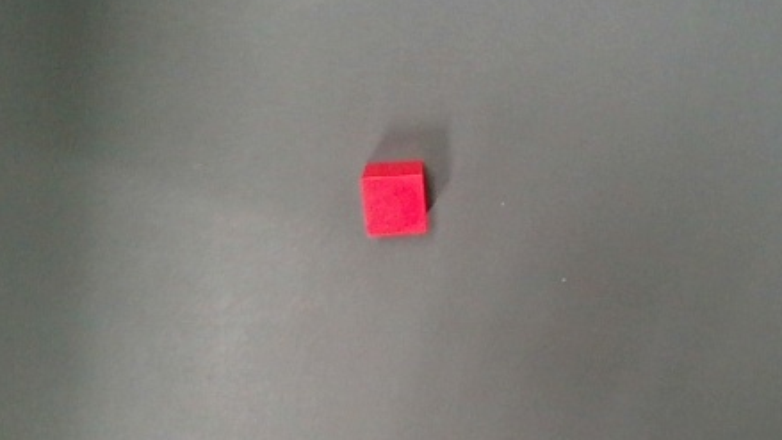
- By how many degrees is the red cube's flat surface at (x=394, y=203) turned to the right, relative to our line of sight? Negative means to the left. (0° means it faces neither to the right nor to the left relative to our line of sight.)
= 1
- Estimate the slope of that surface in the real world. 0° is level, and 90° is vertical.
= 4 degrees
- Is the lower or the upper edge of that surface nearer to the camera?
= the upper edge
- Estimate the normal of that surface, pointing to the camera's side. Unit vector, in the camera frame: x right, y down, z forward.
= [0.01, 0.30, -0.96]
